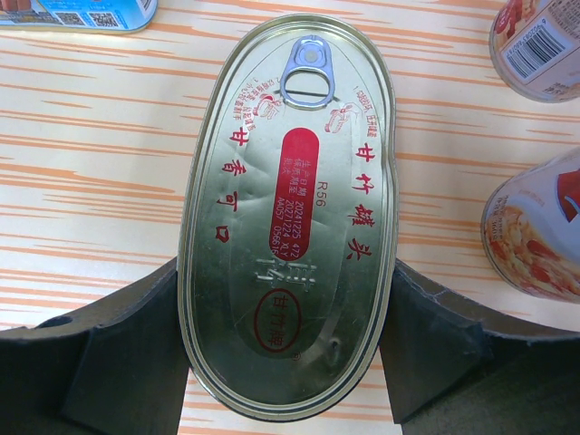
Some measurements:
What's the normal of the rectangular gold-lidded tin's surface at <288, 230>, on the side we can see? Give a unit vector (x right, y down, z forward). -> x=0.01, y=-0.19, z=-0.98
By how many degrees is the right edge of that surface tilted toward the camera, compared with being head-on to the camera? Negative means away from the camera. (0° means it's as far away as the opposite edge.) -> 0
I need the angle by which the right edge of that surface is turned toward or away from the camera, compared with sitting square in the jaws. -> 0°.
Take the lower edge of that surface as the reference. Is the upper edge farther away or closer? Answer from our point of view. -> Farther away.
